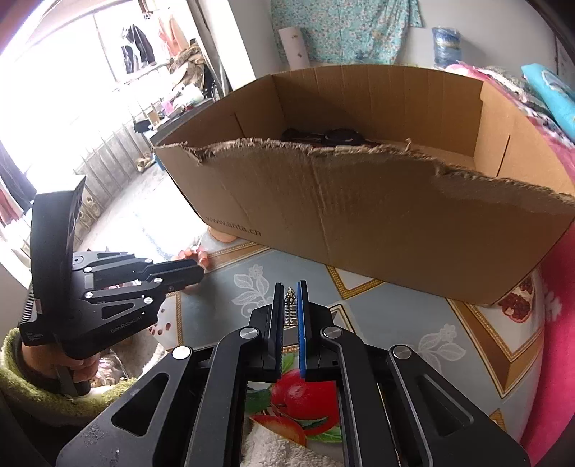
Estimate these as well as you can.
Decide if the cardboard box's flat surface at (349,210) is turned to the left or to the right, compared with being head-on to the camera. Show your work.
Normal (right, down, forward): [-0.45, 0.77, -0.44]
Result: Left.
